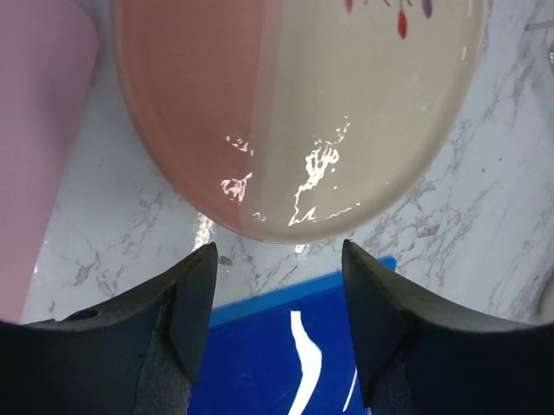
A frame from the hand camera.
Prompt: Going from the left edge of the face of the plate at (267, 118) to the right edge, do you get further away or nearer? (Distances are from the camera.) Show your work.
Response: Normal (right, down, forward): x=0.53, y=0.37, z=-0.76
Result: further away

